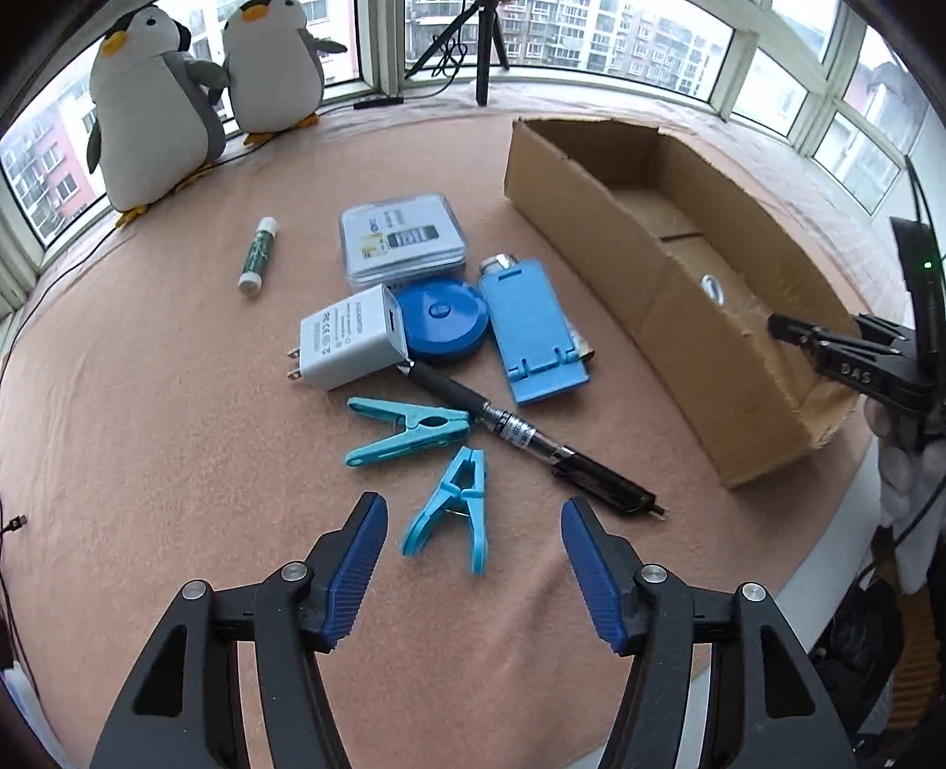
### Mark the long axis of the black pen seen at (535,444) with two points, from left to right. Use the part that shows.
(410,366) and (660,521)

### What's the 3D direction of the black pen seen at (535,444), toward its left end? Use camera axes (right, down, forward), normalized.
[-0.84, -0.51, 0.19]

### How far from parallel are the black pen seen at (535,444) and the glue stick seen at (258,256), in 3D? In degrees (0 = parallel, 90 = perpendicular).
48°

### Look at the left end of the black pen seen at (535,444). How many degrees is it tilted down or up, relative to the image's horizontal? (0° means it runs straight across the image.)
Up by 32°

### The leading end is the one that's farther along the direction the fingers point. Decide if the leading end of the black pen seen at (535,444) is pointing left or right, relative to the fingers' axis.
Left

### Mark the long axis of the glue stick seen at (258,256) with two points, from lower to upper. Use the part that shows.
(246,296) and (272,217)

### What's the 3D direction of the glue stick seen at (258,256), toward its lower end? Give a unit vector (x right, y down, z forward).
[0.16, 0.87, -0.46]

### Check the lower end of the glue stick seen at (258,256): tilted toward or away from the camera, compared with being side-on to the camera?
Toward

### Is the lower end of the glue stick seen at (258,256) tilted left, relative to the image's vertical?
Yep

